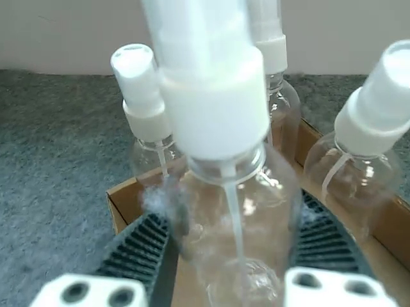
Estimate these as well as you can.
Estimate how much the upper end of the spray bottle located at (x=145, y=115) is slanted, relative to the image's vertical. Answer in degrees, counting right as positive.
-13
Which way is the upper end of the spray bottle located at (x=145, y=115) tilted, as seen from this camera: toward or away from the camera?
toward
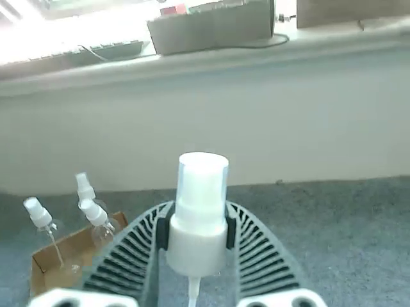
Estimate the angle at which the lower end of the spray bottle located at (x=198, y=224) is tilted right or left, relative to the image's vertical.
5° left
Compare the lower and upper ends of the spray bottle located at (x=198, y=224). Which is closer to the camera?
upper
